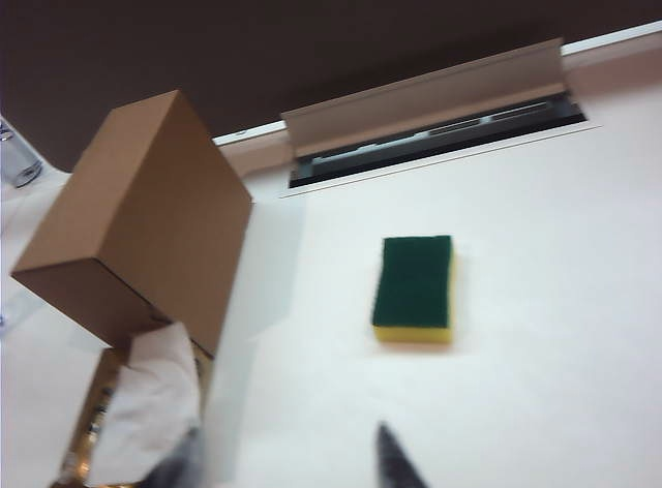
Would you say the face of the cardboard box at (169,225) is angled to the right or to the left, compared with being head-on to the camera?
right
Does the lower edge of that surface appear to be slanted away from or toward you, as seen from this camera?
toward
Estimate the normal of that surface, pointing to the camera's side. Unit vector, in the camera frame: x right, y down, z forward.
x=0.93, y=-0.20, z=-0.32
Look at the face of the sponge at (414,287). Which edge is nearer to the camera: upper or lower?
lower
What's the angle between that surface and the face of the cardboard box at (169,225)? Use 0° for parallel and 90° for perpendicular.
86°
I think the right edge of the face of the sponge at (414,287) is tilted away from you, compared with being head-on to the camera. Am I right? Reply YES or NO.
NO
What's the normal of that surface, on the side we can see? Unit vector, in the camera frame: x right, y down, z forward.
x=-0.30, y=-0.64, z=-0.71
